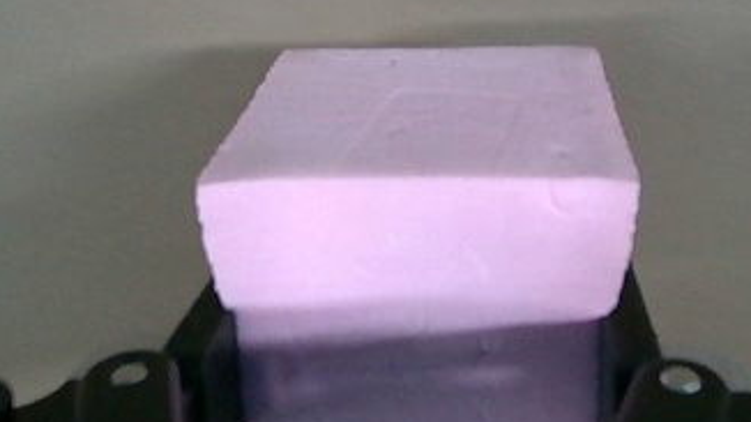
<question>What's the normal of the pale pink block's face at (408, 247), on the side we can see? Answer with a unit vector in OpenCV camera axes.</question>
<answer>x=-0.08, y=0.43, z=-0.90</answer>
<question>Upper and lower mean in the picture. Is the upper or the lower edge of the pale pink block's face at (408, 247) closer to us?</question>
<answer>the upper edge</answer>
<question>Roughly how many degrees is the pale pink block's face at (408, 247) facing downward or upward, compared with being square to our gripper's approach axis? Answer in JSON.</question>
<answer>{"direction": "down", "degrees": 6}</answer>
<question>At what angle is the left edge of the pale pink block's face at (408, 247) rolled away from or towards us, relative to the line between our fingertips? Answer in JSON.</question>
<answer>{"direction": "towards", "degrees": 2}</answer>
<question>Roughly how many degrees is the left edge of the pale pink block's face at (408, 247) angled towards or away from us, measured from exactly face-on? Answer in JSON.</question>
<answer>{"direction": "away", "degrees": 3}</answer>
